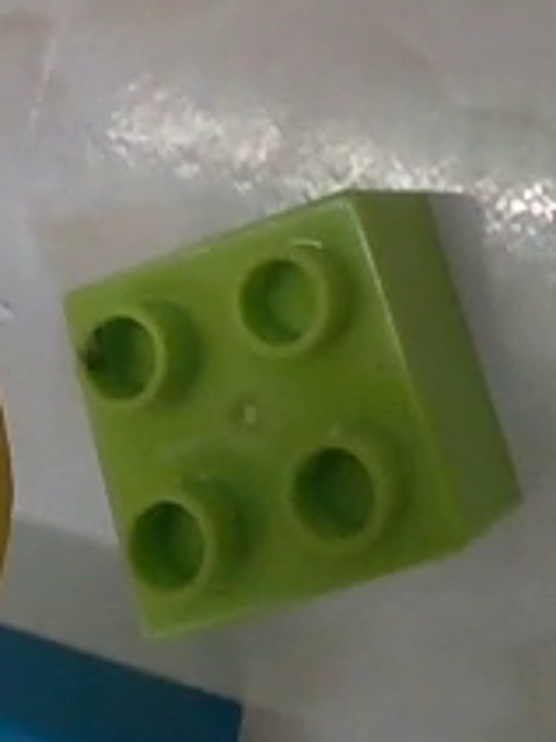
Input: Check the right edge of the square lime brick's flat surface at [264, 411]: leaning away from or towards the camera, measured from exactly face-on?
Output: towards
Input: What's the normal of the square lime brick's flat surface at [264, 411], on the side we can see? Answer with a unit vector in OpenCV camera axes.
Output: (-0.37, 0.09, -0.92)
